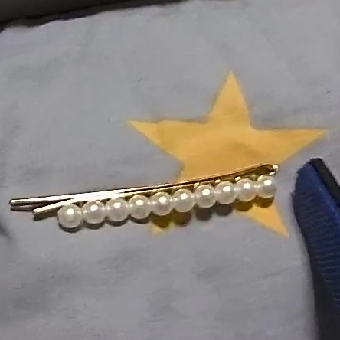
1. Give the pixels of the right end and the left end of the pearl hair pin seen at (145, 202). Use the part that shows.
(279, 180) and (11, 214)
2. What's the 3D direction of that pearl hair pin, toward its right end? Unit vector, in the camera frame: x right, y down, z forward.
x=0.97, y=-0.12, z=0.23
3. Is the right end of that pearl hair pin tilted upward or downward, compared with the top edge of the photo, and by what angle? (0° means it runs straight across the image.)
7 degrees up.
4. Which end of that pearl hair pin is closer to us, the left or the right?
Left.
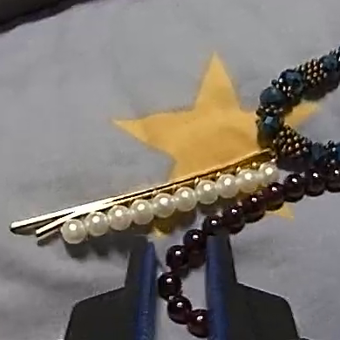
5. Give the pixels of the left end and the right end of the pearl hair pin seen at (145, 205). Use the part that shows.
(13, 238) and (277, 169)
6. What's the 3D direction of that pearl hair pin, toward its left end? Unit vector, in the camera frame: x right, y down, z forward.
x=-0.95, y=0.24, z=-0.21
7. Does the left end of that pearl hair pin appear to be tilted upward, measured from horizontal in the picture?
No.
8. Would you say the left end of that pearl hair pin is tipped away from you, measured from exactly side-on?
No.
